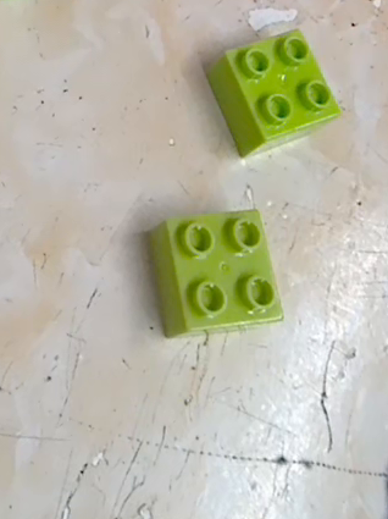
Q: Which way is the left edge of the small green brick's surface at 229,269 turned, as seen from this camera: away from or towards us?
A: towards
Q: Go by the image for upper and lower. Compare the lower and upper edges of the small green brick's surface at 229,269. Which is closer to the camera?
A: lower
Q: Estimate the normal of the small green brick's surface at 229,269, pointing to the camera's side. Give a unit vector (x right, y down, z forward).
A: (0.32, -0.24, -0.92)
